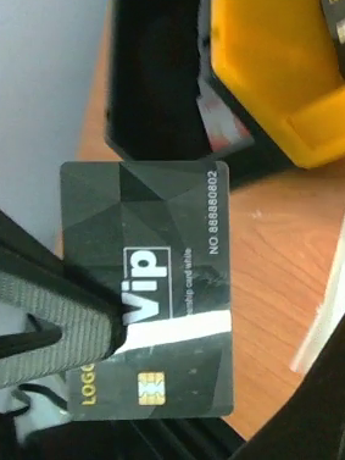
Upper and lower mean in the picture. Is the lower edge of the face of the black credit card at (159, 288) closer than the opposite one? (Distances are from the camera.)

No

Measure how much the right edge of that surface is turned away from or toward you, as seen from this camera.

23 degrees toward me

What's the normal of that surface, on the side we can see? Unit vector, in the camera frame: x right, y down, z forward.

[-0.36, 0.19, -0.91]

